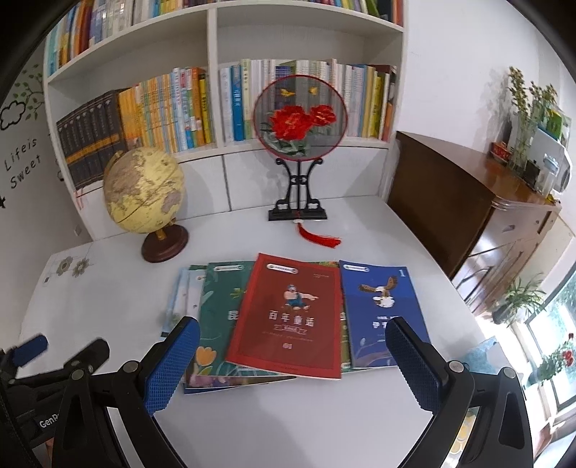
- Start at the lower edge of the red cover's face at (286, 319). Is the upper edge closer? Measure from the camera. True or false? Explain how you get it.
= Normal (right, down, forward): [0.14, -0.77, -0.62]
Result: false
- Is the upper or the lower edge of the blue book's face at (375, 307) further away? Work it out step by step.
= Normal (right, down, forward): [0.11, -0.77, -0.63]
Result: the upper edge
